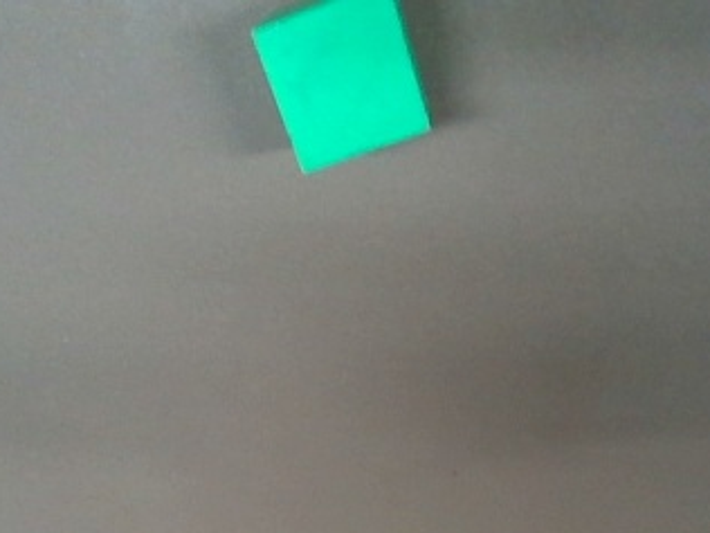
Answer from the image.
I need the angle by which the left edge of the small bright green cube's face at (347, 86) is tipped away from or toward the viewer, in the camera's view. away from the viewer by 4°
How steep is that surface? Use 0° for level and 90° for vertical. 2°
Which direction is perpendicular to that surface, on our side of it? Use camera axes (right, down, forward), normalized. x=-0.07, y=0.31, z=-0.95
